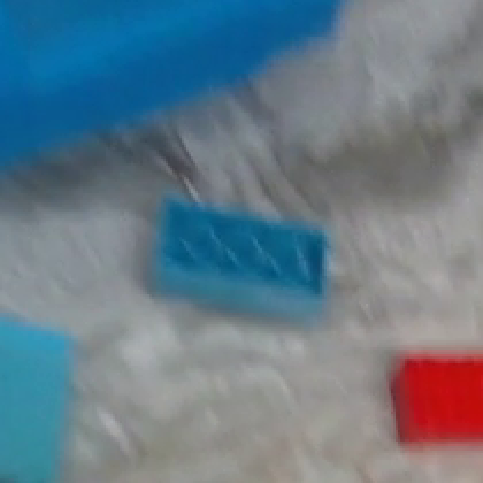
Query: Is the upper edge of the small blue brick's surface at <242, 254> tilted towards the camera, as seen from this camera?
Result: nope
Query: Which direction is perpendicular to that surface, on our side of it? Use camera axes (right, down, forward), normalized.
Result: x=0.13, y=-0.44, z=-0.89
